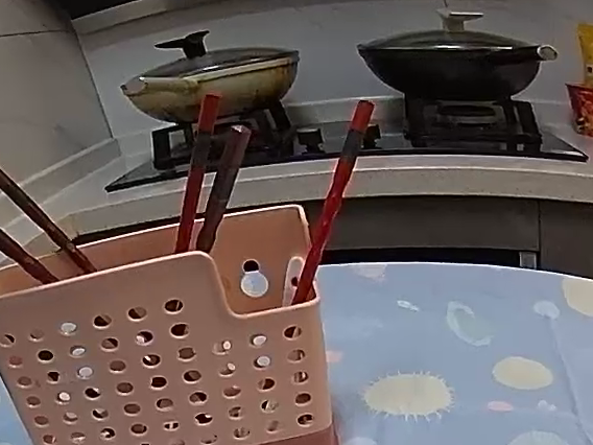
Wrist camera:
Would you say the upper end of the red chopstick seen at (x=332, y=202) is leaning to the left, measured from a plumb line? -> no
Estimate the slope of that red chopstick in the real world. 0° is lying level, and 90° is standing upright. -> 58 degrees
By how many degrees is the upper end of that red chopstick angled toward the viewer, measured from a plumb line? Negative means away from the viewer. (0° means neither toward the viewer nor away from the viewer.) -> -19
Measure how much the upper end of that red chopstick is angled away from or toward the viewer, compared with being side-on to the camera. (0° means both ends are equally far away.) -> 5 degrees away from the viewer
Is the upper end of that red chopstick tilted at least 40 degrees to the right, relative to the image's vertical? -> no
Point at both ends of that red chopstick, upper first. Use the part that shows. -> (x=367, y=100) and (x=296, y=305)
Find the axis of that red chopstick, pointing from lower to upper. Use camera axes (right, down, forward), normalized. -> (0.33, -0.94, 0.03)
